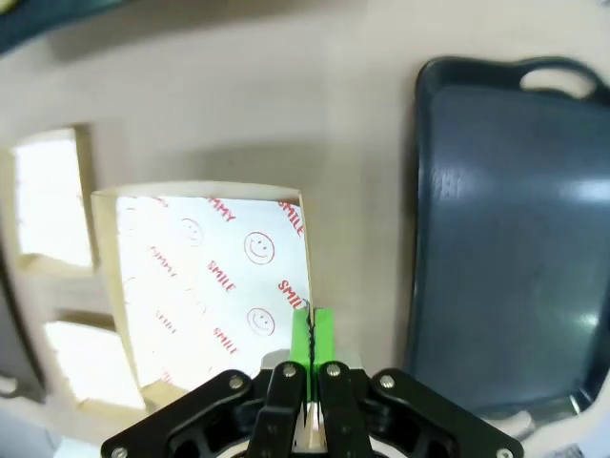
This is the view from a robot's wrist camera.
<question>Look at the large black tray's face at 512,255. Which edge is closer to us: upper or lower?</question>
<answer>upper</answer>
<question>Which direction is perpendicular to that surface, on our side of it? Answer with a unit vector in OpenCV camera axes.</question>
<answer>(-0.07, 0.26, -0.96)</answer>
